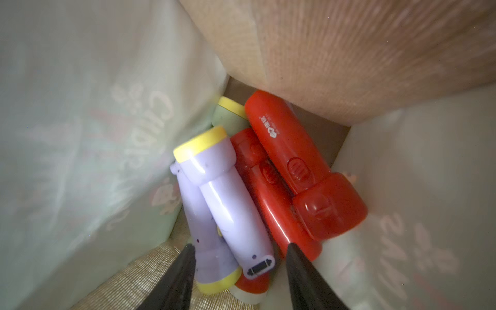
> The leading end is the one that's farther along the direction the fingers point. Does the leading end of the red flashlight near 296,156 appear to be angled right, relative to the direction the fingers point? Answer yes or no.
no
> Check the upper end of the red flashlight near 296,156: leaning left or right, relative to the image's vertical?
left
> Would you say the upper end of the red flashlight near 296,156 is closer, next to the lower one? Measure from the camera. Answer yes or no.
no
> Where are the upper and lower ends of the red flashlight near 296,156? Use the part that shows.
253,93 and 346,231
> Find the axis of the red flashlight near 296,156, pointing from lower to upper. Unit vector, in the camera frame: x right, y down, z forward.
x=-0.51, y=-0.81, z=0.28
